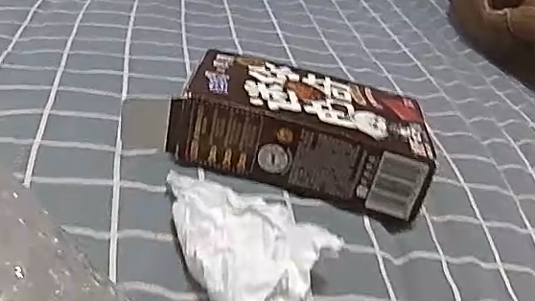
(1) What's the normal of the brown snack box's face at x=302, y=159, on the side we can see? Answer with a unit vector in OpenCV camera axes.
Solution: x=-0.08, y=0.46, z=-0.89
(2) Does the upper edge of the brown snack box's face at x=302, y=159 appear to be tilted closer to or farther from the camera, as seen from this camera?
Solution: Closer to the camera
